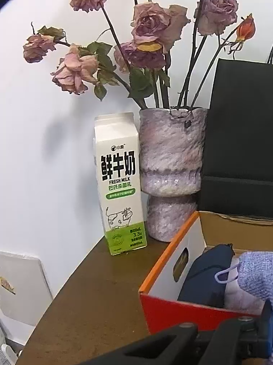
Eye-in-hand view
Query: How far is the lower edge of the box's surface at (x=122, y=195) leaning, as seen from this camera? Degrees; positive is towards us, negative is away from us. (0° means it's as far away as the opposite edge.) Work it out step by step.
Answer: Normal (right, down, forward): x=0.22, y=0.23, z=-0.95
Result: -16
